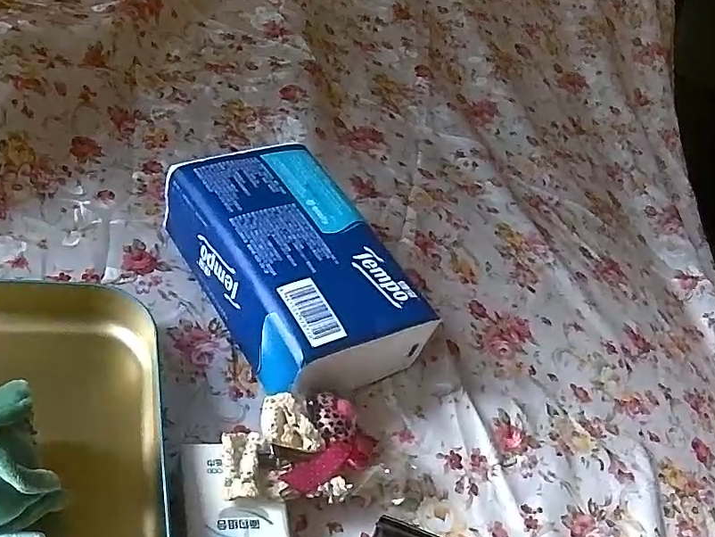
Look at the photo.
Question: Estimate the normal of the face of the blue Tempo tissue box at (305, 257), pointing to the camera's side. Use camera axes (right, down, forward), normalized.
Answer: [0.31, -0.65, -0.70]

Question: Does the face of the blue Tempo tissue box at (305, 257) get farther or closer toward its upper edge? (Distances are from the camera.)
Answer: farther

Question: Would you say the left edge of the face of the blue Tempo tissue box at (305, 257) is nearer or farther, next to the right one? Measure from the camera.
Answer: nearer

